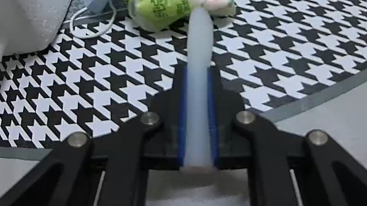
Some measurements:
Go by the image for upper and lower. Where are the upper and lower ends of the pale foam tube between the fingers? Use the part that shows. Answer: (200, 7) and (195, 168)
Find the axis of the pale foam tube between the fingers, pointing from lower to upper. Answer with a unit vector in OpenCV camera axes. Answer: (0.06, -0.82, 0.57)
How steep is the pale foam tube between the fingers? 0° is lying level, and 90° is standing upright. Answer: 8°
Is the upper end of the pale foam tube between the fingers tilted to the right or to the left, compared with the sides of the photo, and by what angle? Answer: 2° right
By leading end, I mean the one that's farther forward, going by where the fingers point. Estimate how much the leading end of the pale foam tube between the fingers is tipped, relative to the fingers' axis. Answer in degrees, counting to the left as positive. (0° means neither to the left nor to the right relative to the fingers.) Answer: -2
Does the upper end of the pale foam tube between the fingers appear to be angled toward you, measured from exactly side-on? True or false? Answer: false
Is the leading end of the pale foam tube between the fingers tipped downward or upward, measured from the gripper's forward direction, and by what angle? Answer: 18° up
